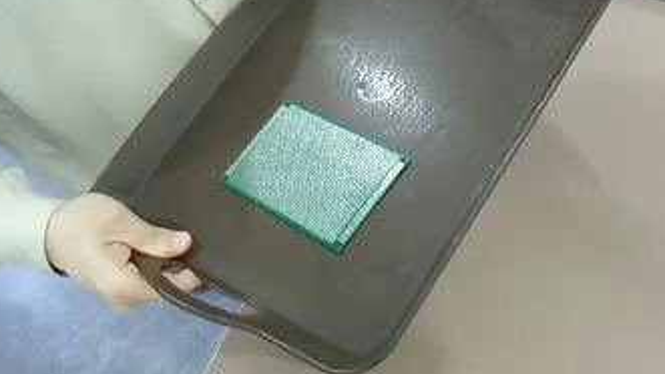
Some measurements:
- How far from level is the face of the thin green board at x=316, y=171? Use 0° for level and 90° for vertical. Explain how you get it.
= Normal (right, down, forward): (-0.36, -0.51, -0.78)
Up: (-0.29, -0.50, -0.82)
Result: 4 deg
